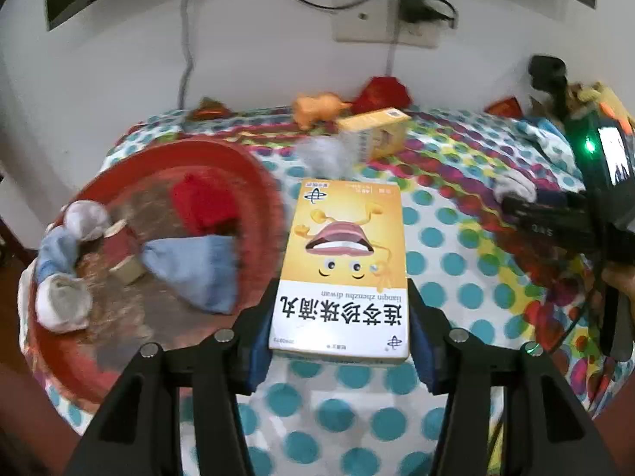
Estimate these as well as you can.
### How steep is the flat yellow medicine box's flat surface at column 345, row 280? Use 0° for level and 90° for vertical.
5 degrees

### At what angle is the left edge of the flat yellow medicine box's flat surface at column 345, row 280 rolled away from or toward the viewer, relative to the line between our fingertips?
0 degrees

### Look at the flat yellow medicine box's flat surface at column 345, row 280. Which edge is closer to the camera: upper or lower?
lower

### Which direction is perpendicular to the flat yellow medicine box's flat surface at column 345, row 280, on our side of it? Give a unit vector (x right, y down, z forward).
x=-0.06, y=-0.54, z=-0.84

